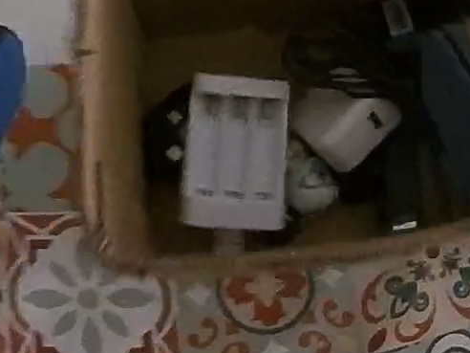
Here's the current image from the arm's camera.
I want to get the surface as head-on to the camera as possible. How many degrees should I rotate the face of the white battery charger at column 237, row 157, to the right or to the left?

turn it 4° left

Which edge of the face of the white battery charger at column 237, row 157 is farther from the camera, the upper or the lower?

upper

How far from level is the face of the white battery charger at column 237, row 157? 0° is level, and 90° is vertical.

5°

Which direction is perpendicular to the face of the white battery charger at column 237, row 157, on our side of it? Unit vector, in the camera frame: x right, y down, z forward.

[0.07, -0.15, -0.99]

